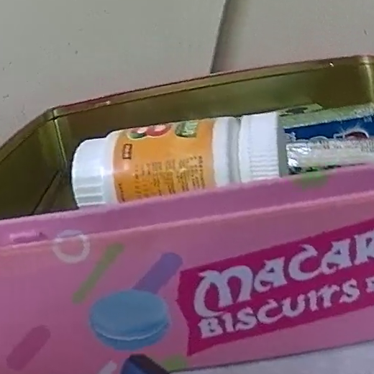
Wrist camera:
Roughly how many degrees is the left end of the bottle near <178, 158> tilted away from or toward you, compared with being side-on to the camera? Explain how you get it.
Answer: Ends: left <70, 178>; right <285, 140>
Axis, right to left (right, down, forward): (-0.96, 0.15, 0.25)
Result: 16 degrees away
